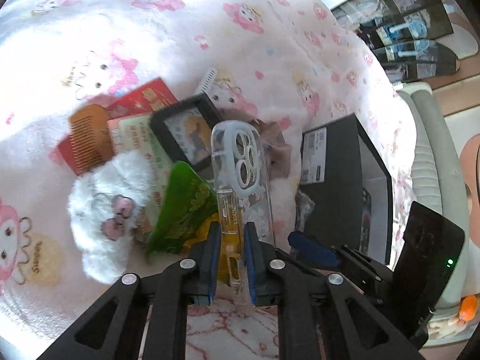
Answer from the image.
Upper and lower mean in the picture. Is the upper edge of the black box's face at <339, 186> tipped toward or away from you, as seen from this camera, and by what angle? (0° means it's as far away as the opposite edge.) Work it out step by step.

Normal (right, down, forward): x=-0.77, y=-0.34, z=-0.53
Result: Away from me by 21°

